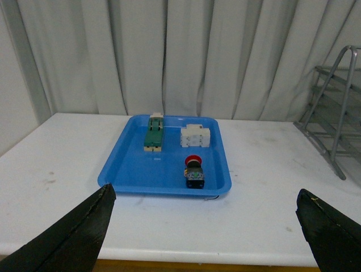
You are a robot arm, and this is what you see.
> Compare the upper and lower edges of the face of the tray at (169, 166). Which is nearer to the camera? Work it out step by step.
Normal (right, down, forward): x=0.02, y=-0.86, z=-0.51
Result: Lower.
